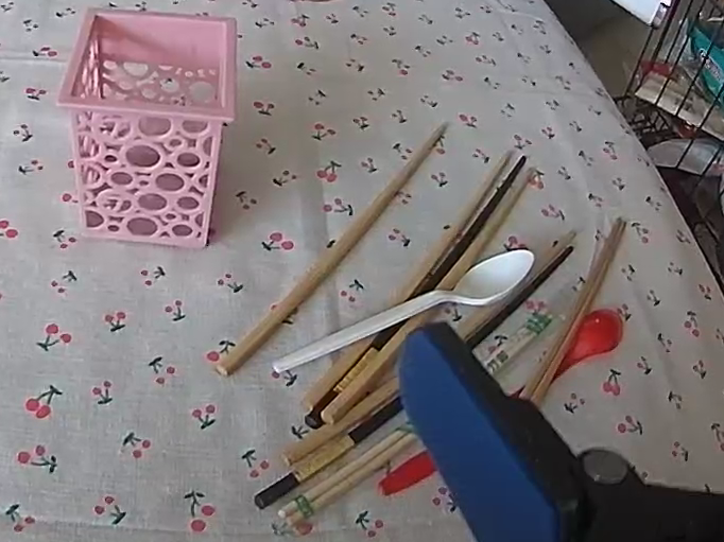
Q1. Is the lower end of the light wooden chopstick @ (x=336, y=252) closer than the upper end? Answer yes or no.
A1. Yes

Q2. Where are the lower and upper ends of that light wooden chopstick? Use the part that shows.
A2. (x=220, y=373) and (x=445, y=124)

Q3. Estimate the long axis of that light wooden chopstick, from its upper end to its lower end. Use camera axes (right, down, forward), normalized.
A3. [-0.51, 0.60, -0.62]

